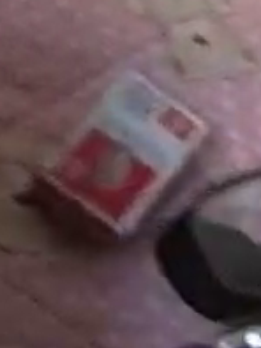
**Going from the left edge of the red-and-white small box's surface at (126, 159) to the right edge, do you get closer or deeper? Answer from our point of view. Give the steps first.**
Normal (right, down, forward): x=0.39, y=-0.58, z=-0.71
Result: Deeper.

